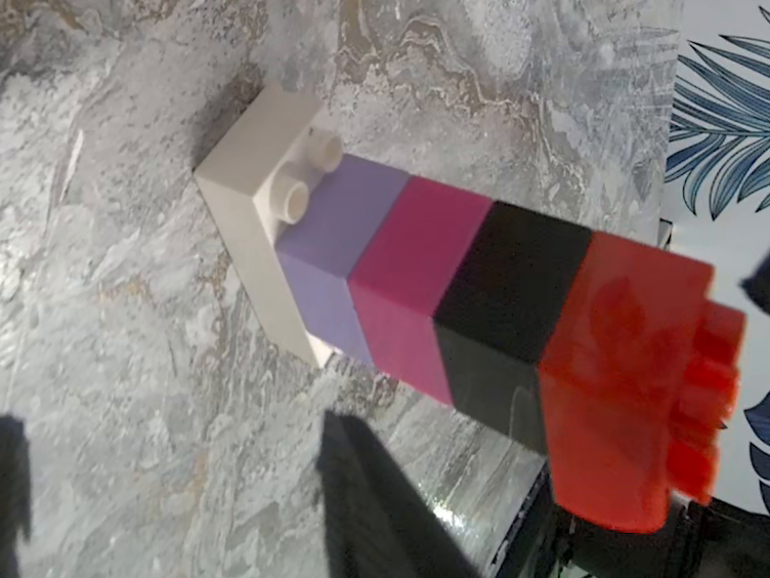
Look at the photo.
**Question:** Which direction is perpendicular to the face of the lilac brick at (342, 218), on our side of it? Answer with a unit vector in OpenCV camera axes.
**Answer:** x=-0.13, y=-0.53, z=-0.84

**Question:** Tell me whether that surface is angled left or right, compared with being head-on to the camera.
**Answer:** left

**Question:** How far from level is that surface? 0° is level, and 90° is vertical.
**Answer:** 87 degrees

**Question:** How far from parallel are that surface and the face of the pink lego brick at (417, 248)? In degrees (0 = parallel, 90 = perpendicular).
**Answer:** 1 degree

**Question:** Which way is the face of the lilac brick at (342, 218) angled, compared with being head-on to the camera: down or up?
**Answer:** up

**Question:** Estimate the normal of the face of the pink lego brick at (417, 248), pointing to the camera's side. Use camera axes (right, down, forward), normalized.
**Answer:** x=-0.12, y=-0.53, z=-0.84

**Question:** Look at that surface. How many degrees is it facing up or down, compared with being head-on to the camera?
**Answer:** up by 35 degrees

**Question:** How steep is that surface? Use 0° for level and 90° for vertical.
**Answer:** 86 degrees

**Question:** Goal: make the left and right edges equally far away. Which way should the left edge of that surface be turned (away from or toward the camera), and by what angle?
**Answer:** turn it toward the camera by 7 degrees

